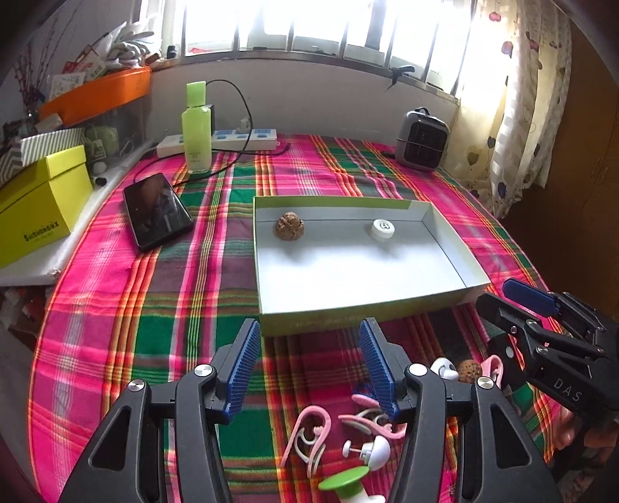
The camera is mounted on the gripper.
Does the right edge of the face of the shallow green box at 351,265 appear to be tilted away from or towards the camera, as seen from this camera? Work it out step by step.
Normal (right, down, forward): [0.13, -0.69, -0.71]
Result: Away
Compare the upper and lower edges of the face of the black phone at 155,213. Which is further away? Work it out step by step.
Normal (right, down, forward): [0.15, -0.66, -0.73]
Result: Upper
